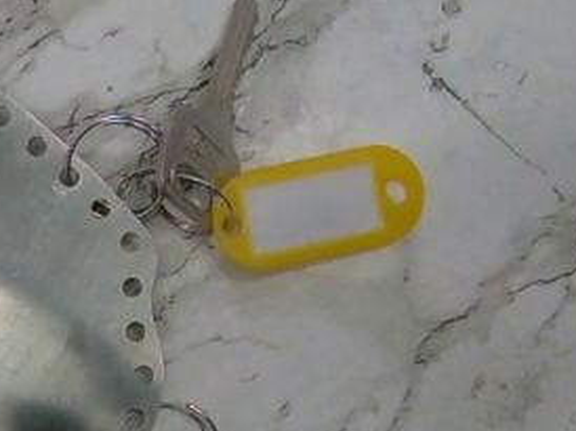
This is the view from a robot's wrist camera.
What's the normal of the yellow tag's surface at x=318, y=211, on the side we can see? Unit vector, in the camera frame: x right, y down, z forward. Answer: [0.36, -0.19, -0.92]
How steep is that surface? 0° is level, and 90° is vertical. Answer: 5 degrees
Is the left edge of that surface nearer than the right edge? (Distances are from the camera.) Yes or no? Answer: yes
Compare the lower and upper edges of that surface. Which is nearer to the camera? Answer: the lower edge
